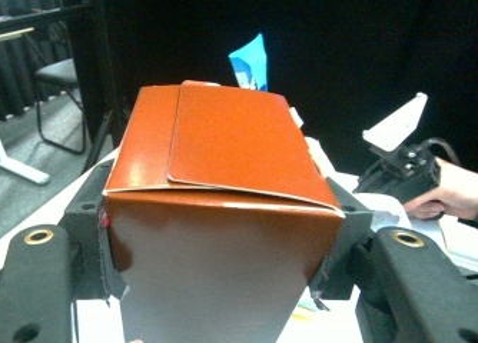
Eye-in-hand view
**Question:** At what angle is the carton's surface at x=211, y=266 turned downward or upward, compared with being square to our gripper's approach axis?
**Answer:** down by 16 degrees

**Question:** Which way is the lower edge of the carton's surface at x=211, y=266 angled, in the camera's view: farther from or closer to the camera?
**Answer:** farther

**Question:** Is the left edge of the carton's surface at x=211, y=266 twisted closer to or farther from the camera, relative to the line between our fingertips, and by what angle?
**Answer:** farther by 3 degrees

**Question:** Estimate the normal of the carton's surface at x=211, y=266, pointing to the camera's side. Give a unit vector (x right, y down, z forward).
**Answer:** (0.12, 0.55, -0.83)

